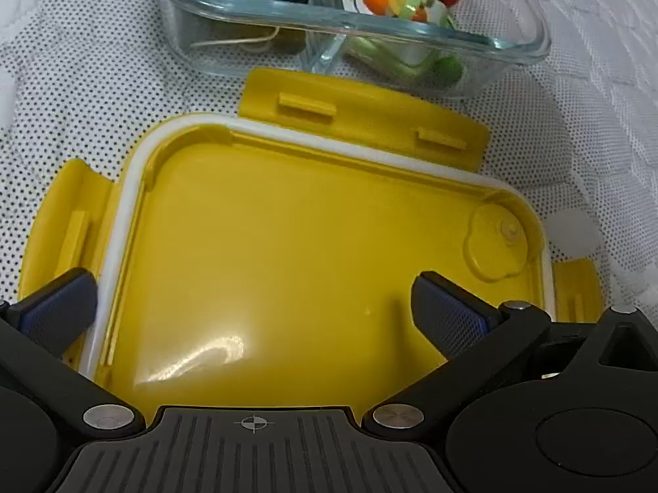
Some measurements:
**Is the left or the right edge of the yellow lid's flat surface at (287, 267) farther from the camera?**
The right edge.

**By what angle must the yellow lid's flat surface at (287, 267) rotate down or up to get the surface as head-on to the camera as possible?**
Turn it 17 degrees down.

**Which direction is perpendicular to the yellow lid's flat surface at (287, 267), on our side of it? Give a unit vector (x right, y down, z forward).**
[0.32, -0.32, -0.89]

